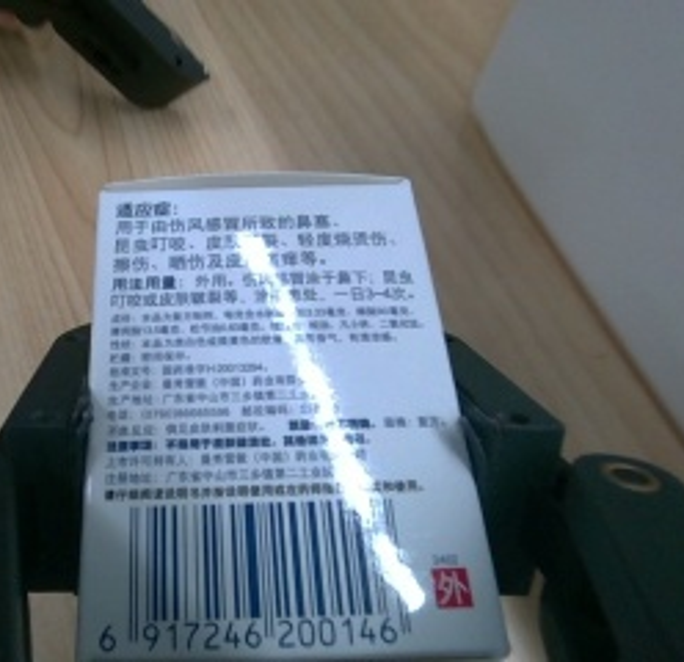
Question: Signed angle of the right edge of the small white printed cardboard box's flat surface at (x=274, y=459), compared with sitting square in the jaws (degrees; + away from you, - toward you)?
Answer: -1

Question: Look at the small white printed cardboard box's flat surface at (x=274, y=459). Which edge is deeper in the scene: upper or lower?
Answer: upper

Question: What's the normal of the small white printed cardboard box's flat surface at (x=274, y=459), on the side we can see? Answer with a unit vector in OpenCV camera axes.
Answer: (0.20, -0.39, -0.90)

